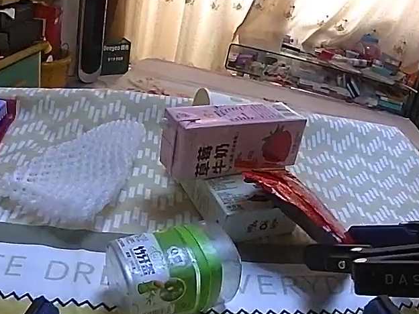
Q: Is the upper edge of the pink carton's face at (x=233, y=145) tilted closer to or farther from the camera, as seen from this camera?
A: Closer
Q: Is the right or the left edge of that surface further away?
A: Right
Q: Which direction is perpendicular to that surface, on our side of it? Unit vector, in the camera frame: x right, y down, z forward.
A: x=0.48, y=0.43, z=-0.77
